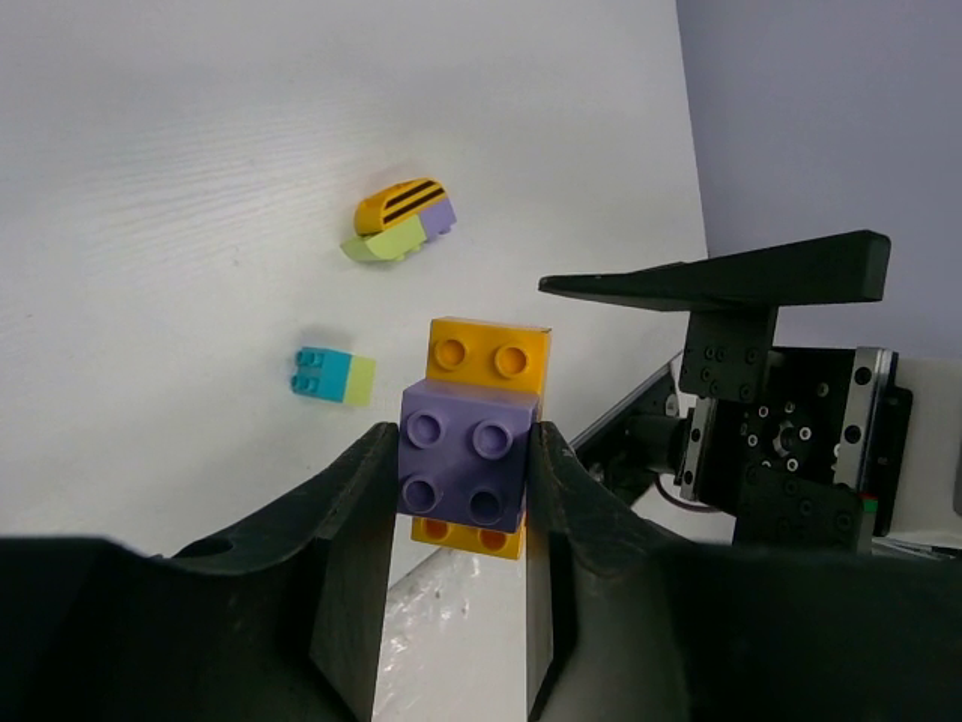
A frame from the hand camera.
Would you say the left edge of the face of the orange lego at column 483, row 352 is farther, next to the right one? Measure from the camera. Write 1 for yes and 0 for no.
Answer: 1
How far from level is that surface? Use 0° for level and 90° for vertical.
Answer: 54°
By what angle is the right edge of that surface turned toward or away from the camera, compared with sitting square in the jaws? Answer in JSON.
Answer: {"direction": "toward", "degrees": 10}
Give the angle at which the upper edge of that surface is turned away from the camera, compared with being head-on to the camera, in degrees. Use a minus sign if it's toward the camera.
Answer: 3
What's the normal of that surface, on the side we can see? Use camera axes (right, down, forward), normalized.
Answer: [-0.16, -0.03, -0.99]
